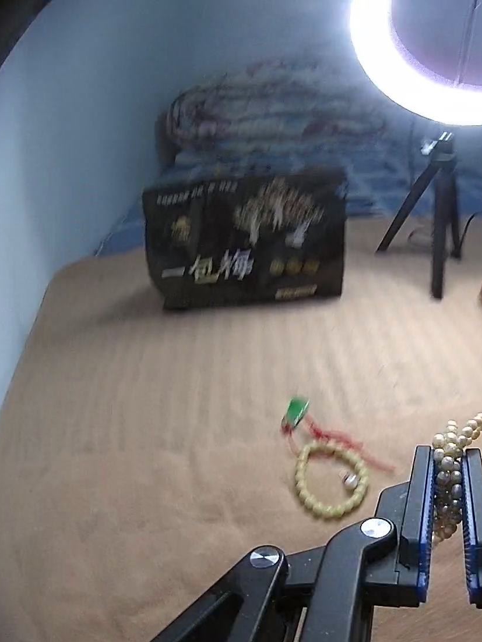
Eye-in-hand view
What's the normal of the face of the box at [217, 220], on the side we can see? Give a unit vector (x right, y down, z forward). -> [-0.14, 0.42, -0.90]
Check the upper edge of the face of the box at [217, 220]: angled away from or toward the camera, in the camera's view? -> Toward the camera
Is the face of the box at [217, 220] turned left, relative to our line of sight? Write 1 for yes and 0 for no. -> 1
